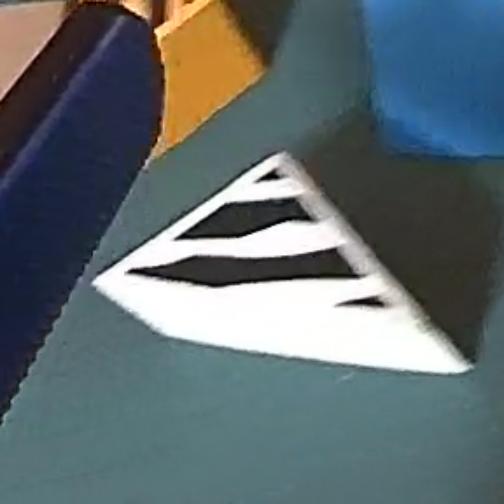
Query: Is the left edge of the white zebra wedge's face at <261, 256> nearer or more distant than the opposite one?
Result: more distant
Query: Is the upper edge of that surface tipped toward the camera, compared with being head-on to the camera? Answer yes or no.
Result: no
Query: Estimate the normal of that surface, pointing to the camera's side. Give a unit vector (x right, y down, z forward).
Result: x=-0.37, y=-0.32, z=-0.87
